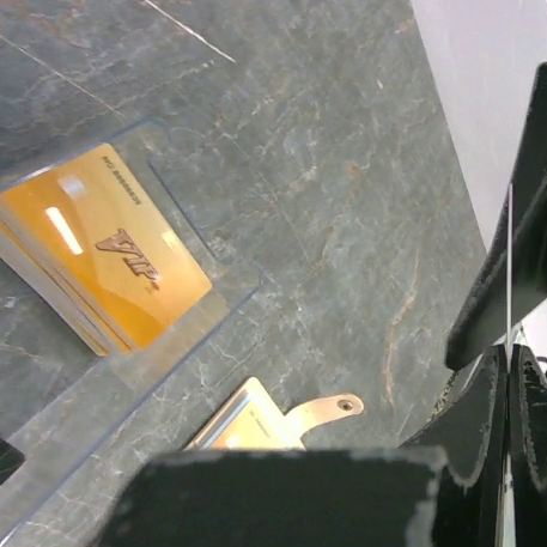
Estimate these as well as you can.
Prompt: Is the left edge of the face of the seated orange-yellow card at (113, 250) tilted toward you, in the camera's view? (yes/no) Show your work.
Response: Normal (right, down, forward): x=0.72, y=-0.12, z=-0.68
Result: yes

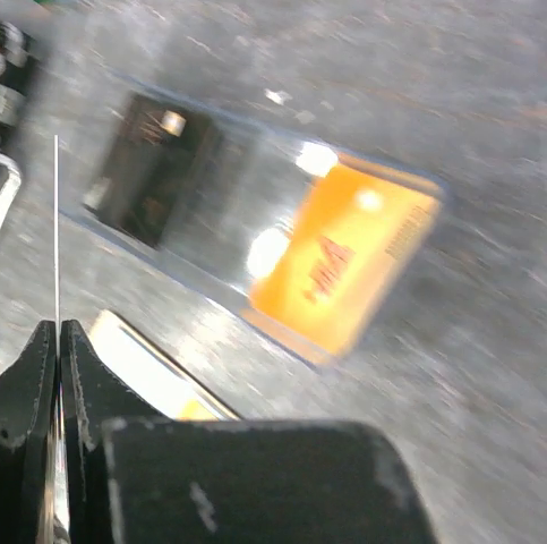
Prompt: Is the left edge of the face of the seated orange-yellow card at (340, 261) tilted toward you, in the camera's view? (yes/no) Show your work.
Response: Normal (right, down, forward): x=-0.30, y=-0.04, z=-0.95
Result: no

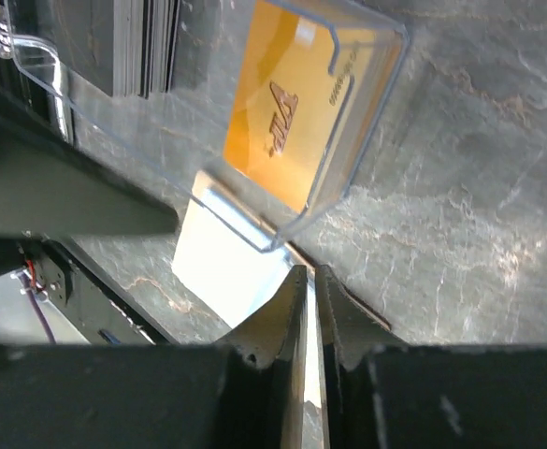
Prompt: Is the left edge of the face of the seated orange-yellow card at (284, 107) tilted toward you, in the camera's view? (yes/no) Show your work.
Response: Normal (right, down, forward): x=-0.61, y=0.38, z=-0.70
Result: no

